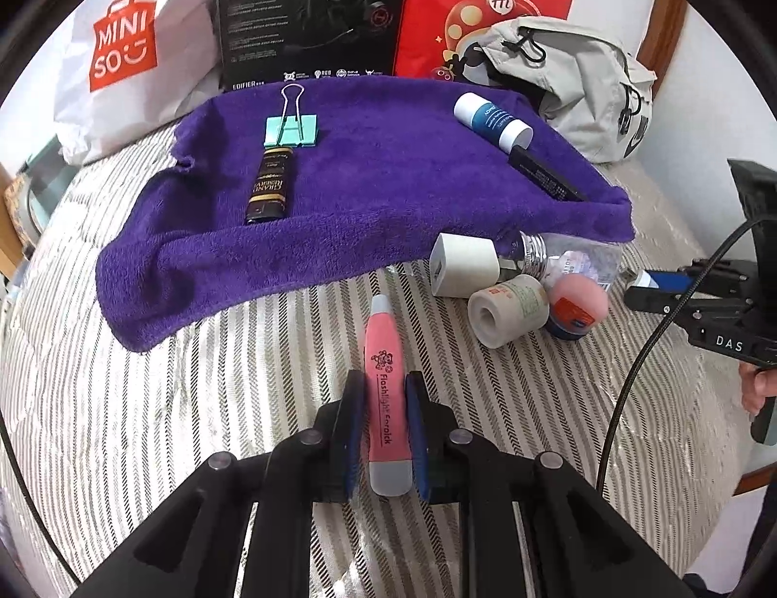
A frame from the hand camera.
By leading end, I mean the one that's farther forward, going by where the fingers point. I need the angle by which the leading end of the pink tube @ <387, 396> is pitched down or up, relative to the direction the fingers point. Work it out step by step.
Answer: Ends: upper <380, 294>; lower <393, 496>
Axis, lower to upper (right, down, forward): [-0.06, -0.85, 0.53]
Fingers: [-0.02, -0.25, 0.97]
Result: Up by 44°.
